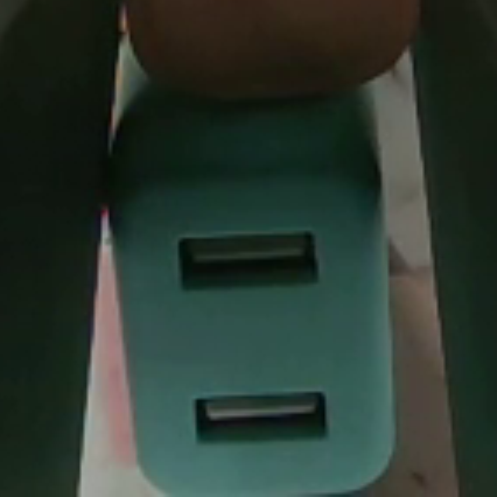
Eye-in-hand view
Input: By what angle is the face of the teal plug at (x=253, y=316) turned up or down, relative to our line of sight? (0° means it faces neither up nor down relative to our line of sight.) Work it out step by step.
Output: Normal (right, down, forward): x=0.02, y=0.59, z=-0.81
Result: down by 39°
